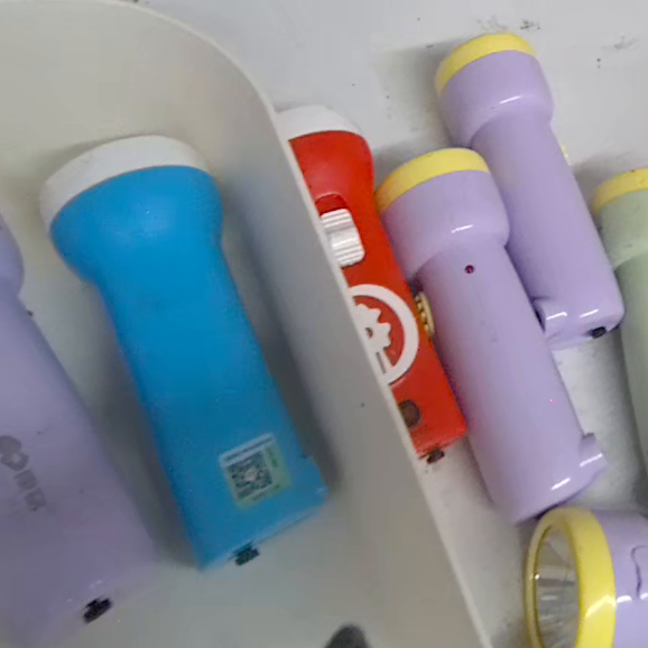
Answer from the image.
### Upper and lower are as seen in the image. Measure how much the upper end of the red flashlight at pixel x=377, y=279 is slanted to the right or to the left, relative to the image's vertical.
21 degrees left

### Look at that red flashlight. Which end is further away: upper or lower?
upper

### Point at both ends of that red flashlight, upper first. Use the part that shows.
x=310, y=101 and x=443, y=454

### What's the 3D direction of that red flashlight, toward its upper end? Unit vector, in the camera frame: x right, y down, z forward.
x=-0.34, y=-0.91, z=0.24

